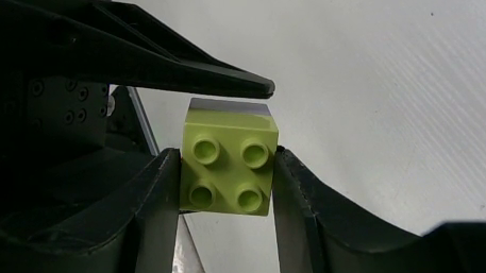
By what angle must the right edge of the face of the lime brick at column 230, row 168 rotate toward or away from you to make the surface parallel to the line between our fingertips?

Turn it toward me by 1 deg.

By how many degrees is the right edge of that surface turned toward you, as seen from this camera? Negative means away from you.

0

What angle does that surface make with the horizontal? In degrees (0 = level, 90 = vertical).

46 deg.

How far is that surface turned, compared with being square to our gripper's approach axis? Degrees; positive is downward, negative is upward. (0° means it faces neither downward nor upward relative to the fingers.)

-39

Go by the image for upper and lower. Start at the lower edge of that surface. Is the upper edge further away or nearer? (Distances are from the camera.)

Nearer.

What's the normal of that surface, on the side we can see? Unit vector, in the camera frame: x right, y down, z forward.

x=0.04, y=0.26, z=-0.97

